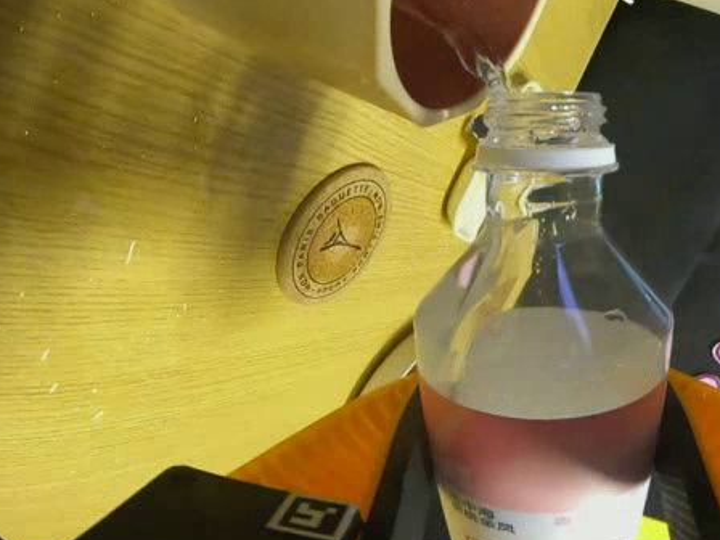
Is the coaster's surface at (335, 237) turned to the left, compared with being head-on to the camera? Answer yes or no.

no

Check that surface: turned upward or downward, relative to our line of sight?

downward

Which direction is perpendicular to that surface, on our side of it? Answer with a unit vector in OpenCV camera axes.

(0.78, 0.38, -0.50)

